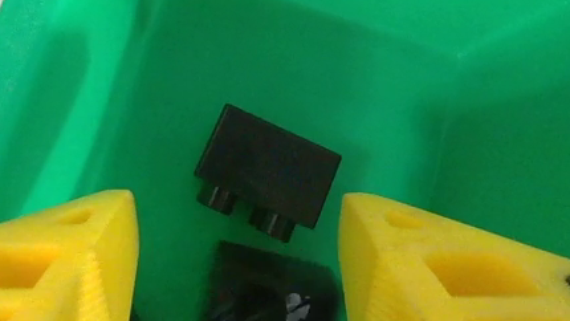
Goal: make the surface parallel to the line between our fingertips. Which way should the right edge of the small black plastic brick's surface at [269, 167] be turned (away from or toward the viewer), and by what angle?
Turn it toward the viewer by 5°
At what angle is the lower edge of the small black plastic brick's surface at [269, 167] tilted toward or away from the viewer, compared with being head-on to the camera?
Toward the viewer by 4°
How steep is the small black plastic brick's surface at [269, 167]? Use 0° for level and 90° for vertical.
1°
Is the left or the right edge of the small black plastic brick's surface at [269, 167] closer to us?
The left edge
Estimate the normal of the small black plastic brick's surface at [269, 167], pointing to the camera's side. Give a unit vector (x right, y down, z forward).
x=0.18, y=-0.08, z=-0.98
